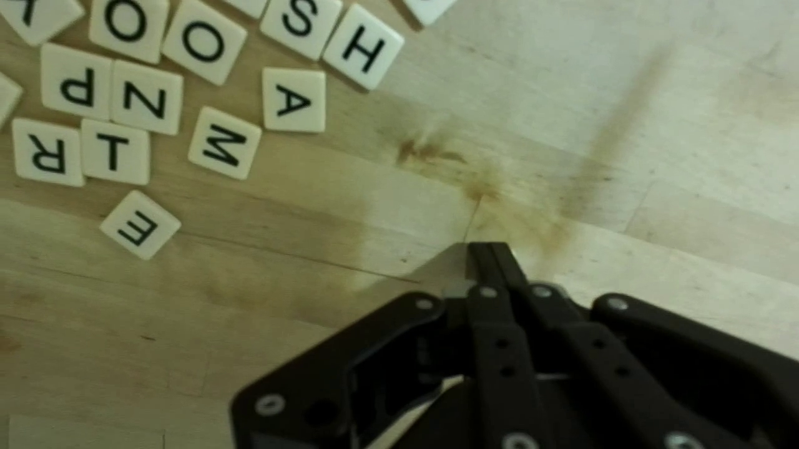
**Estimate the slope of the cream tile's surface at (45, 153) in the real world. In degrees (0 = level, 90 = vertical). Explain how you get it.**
Normal (right, down, forward): x=0.11, y=0.39, z=-0.91
Up: x=0.10, y=0.40, z=-0.91
Result: 1 degree

